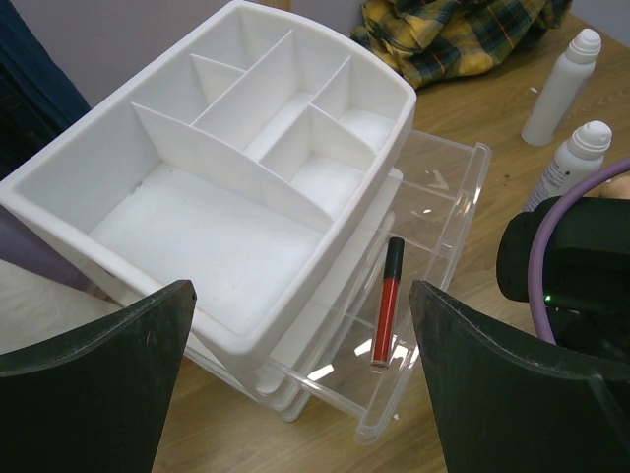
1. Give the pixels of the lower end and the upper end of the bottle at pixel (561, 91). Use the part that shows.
(532, 144) and (595, 30)
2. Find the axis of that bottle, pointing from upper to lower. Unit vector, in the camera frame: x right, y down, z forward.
x=0.05, y=0.56, z=0.83
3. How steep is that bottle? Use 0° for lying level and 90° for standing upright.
89°
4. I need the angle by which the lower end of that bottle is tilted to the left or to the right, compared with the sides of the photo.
29° to the left
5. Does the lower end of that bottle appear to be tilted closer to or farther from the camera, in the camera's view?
farther from the camera
